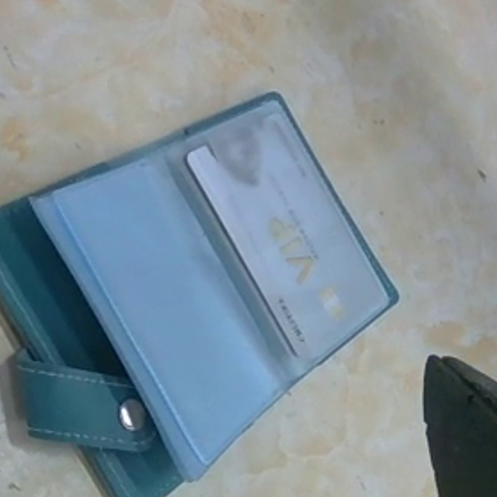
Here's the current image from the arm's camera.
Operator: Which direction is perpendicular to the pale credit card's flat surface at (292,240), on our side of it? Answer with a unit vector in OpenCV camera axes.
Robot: [0.59, -0.29, -0.75]
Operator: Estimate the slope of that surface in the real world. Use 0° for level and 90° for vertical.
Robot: 2°
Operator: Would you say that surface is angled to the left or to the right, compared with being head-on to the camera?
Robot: right
